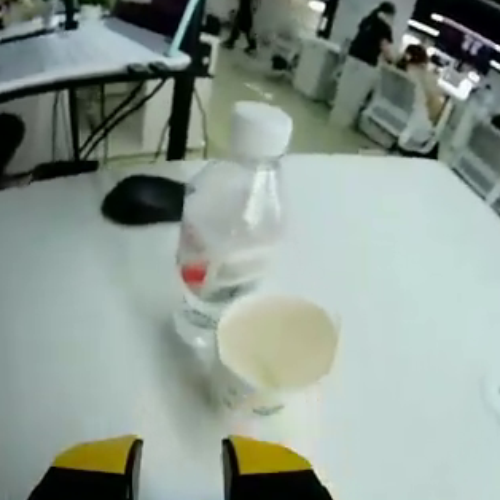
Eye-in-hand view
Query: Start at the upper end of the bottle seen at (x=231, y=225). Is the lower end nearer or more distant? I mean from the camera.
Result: More distant
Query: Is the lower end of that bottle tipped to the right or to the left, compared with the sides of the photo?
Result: Left
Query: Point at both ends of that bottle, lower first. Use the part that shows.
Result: (x=186, y=343) and (x=272, y=106)
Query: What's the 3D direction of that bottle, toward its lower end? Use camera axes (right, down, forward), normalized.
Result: (-0.34, 0.81, 0.48)
